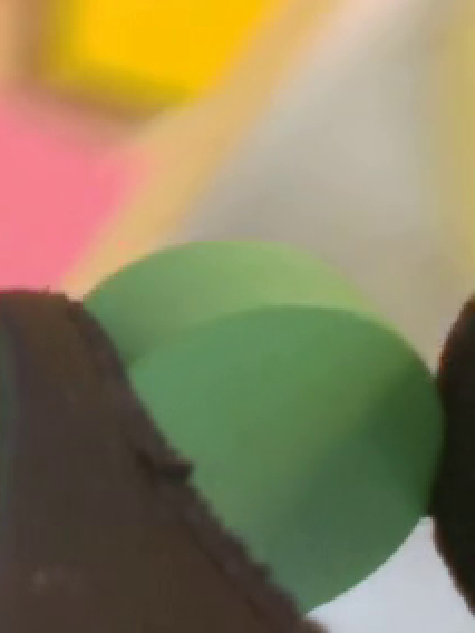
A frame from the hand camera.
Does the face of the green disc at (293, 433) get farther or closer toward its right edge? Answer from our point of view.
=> Farther
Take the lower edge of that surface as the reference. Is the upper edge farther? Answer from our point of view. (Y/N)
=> N
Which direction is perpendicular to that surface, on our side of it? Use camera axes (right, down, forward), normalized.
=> x=0.32, y=0.50, z=-0.81
